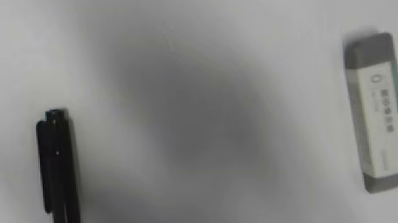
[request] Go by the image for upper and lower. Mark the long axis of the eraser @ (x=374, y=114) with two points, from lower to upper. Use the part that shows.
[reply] (x=381, y=191) and (x=366, y=35)
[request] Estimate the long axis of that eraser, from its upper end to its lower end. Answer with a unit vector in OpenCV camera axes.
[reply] x=0.18, y=0.97, z=0.17
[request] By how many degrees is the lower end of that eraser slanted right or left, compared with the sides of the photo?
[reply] right by 5 degrees
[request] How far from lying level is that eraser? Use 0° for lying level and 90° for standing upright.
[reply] 0 degrees
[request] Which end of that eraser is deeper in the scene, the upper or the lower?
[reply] the lower end
